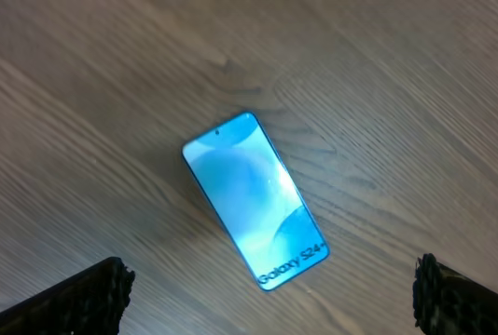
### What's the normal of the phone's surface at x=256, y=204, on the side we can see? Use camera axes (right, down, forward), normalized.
x=0.02, y=0.06, z=-1.00

